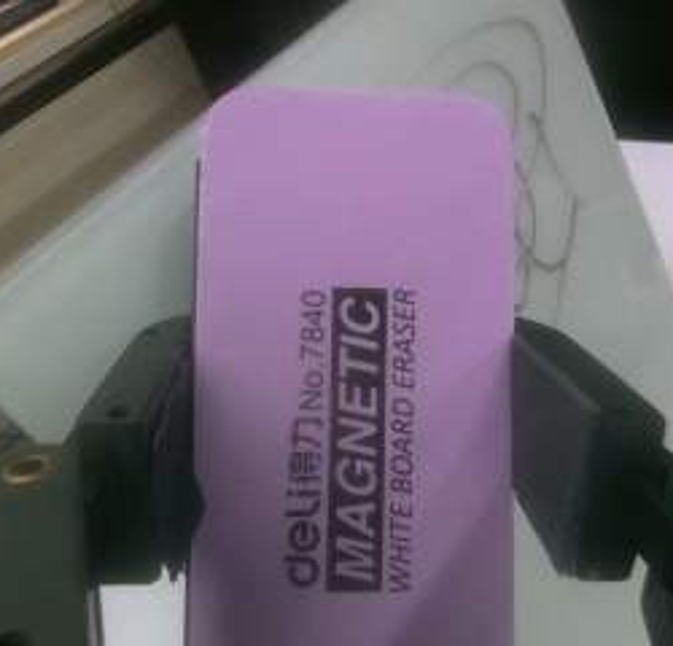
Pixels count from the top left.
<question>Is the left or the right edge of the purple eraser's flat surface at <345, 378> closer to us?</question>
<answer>The left edge.</answer>
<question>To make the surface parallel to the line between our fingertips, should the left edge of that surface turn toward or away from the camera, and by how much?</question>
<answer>Turn it away from the camera by 4°.</answer>
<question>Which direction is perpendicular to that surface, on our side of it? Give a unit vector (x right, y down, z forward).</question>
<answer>(0.15, -0.06, -0.99)</answer>
